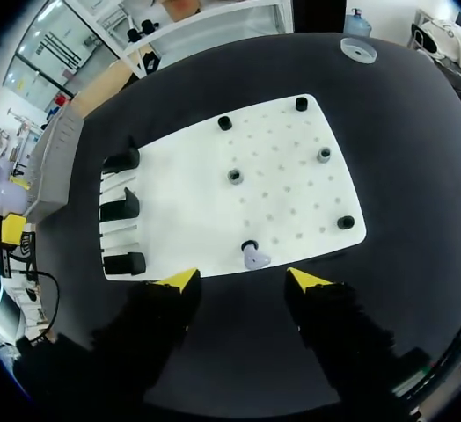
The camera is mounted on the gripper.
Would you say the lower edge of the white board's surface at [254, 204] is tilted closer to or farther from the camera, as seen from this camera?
Closer.
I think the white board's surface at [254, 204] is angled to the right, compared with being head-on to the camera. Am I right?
No.
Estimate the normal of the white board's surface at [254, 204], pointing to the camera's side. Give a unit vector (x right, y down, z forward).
(-0.27, -0.16, -0.95)
